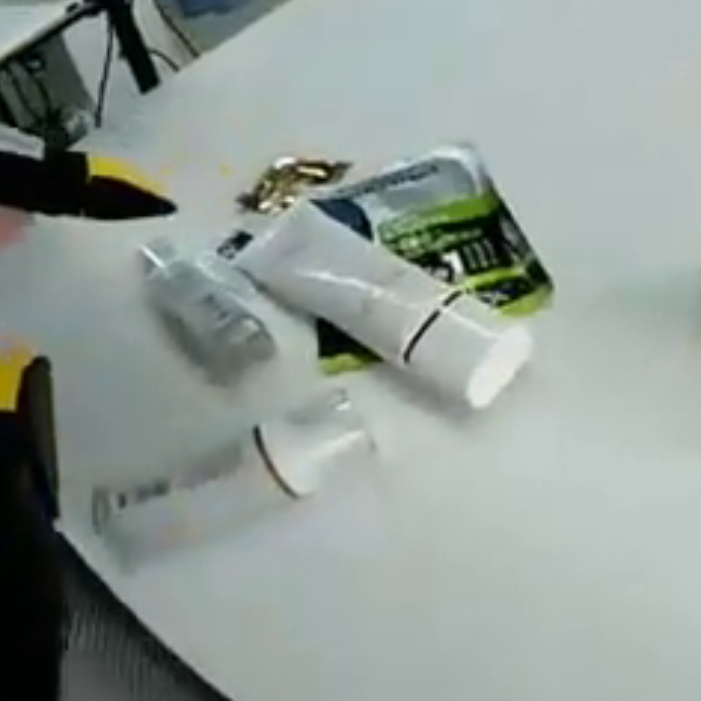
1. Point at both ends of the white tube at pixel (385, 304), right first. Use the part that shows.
(518, 375) and (254, 226)
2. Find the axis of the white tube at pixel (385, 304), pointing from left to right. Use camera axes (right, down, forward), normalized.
(0.58, 0.42, -0.70)
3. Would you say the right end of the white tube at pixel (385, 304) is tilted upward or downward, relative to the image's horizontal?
down
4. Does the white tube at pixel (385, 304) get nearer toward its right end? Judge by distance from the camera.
yes
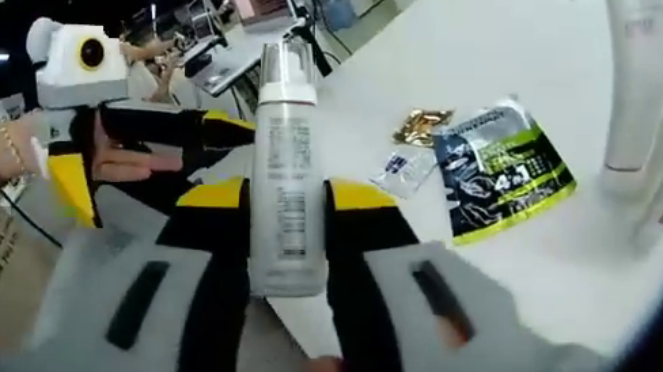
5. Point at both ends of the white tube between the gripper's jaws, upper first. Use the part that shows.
(286, 42) and (286, 296)
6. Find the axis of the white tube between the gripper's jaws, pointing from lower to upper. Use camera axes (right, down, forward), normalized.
(-0.07, -0.98, 0.21)
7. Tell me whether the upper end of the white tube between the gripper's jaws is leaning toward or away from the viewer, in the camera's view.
away
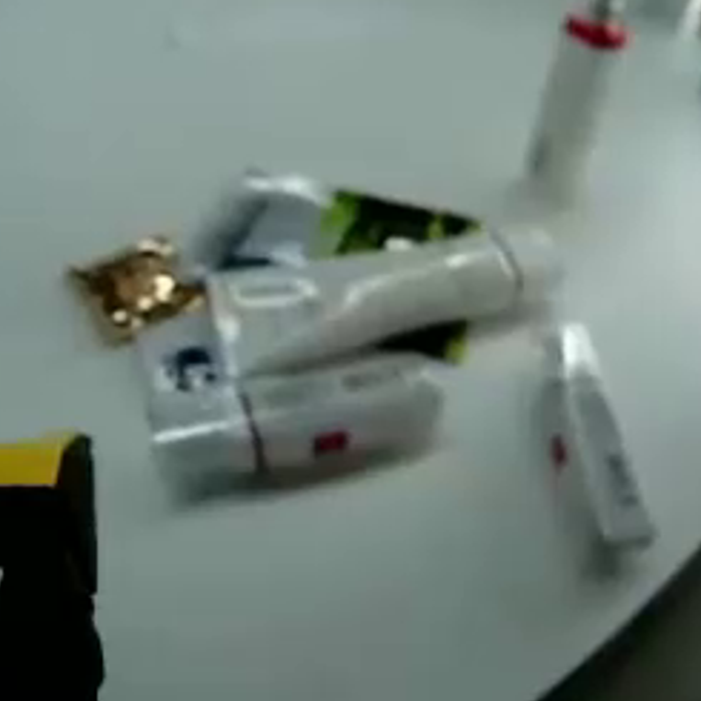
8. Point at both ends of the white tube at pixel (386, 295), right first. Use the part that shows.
(555, 252) and (216, 332)
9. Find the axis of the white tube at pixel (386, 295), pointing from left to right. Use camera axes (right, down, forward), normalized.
(0.95, -0.24, 0.18)
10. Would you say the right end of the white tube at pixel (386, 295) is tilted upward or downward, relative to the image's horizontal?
up
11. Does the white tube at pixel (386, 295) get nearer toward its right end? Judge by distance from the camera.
no
